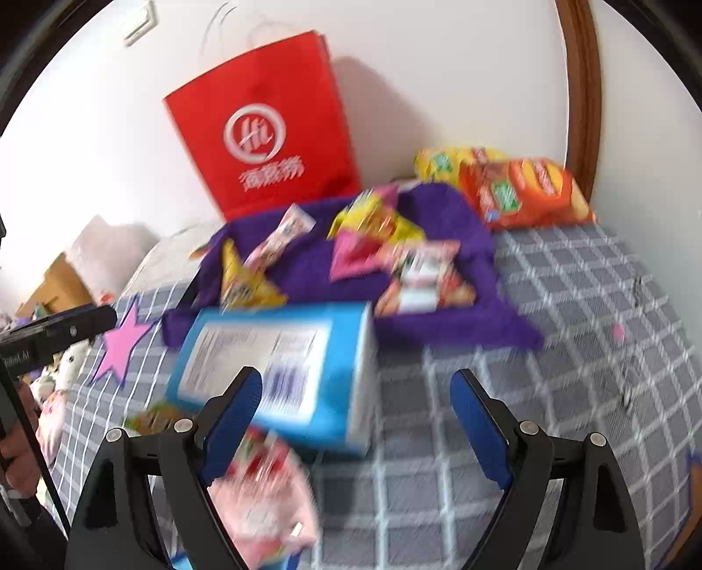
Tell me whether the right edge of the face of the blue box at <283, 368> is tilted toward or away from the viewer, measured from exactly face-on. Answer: toward the viewer
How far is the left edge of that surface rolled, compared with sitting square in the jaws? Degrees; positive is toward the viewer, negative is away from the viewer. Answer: -12
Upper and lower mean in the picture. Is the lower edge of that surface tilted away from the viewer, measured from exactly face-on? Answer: nope
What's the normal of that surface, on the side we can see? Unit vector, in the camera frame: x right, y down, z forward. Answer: (-0.22, -0.66, -0.72)
